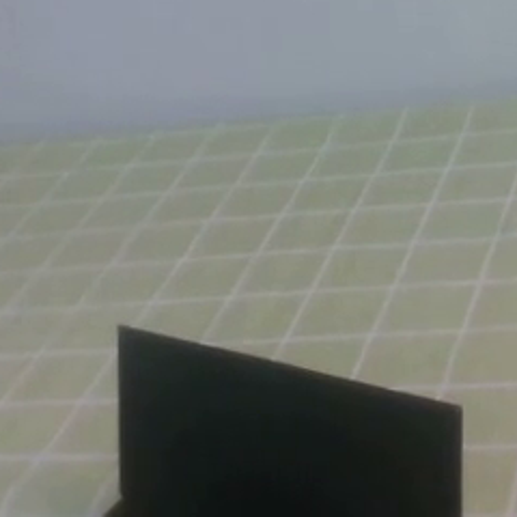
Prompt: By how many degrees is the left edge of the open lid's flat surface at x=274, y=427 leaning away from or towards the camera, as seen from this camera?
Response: away by 42 deg

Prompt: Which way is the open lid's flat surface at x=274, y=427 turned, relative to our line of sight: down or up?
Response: down

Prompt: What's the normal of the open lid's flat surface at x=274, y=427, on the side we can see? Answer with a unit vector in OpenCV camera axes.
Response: (-0.66, 0.15, -0.74)

